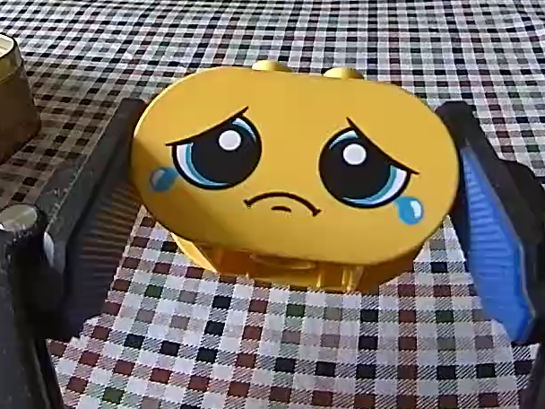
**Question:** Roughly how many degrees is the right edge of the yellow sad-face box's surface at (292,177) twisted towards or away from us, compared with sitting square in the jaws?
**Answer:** Towards by 2°.

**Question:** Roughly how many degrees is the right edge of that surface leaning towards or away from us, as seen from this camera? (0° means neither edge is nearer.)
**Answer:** Towards by 2°.

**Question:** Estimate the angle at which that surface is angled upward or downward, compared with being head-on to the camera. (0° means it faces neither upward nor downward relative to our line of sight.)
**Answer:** Up by 21°.

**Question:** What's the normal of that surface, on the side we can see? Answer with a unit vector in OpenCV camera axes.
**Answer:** [-0.06, -0.30, -0.95]

